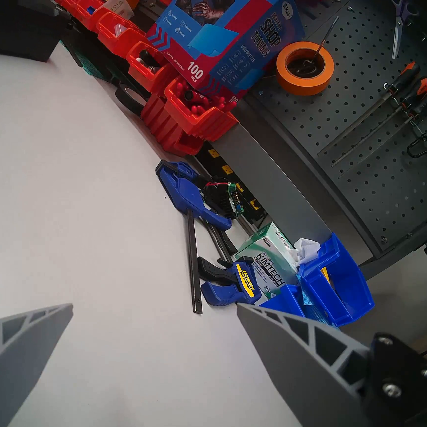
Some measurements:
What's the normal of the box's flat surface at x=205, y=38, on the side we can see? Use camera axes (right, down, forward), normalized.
(-0.39, 0.14, -0.91)
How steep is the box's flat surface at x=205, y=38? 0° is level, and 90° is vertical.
87°
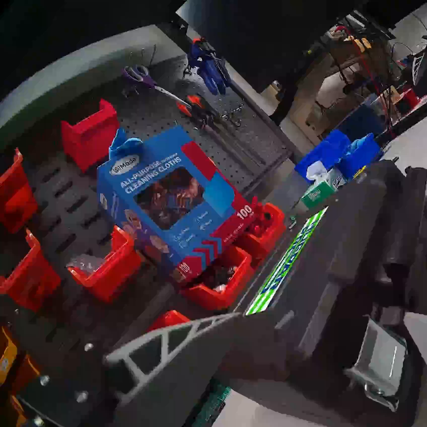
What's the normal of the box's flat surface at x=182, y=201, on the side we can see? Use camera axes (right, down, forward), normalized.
(0.34, -0.36, -0.87)
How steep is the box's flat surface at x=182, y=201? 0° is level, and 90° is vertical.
87°
